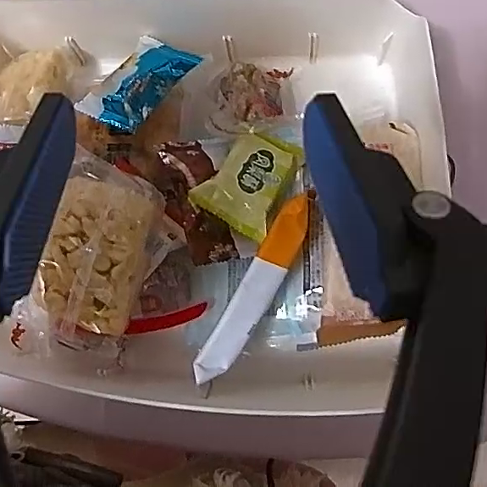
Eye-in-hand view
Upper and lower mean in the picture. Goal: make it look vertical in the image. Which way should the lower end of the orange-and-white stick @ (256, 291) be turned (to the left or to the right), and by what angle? Turn it to the right by 30°.
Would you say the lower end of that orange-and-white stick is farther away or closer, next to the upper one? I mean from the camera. Farther away.
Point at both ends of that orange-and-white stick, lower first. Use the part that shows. (198, 385) and (308, 193)
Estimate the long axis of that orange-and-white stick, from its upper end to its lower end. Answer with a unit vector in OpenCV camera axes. (-0.46, 0.89, 0.08)
